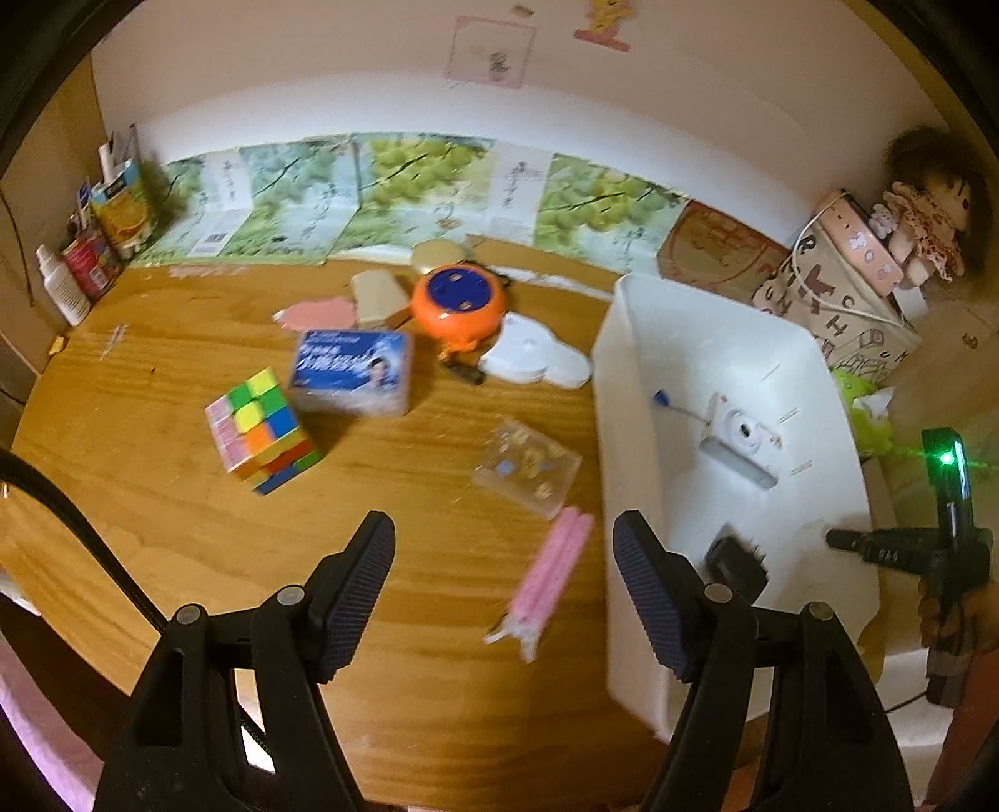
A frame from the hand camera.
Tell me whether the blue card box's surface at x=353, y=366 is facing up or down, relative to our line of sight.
up

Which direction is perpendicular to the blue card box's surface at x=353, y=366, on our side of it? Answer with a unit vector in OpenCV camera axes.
[0.15, -0.49, -0.86]

